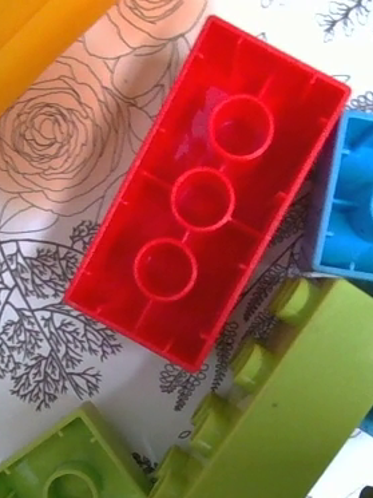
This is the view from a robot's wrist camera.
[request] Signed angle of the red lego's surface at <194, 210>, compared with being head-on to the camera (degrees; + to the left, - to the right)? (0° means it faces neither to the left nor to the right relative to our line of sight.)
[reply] -1
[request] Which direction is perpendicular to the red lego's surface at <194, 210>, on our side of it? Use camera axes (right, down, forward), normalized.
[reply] [0.00, -0.06, -1.00]
